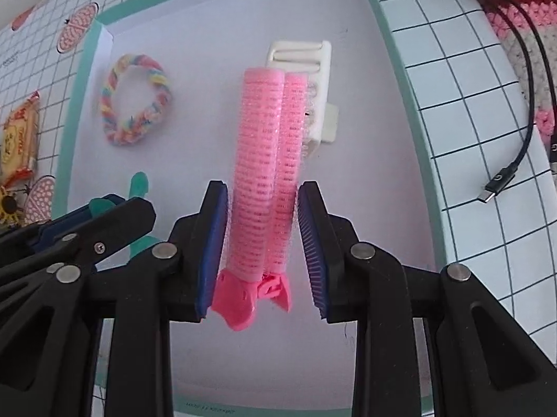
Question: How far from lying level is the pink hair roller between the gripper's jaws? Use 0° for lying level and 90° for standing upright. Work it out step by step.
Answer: Ends: upper (267, 68); lower (236, 330)
Axis, lower to upper (right, down, forward): (0.12, -0.96, -0.27)
Up: (-0.25, -0.14, -0.96)
Result: 21 degrees

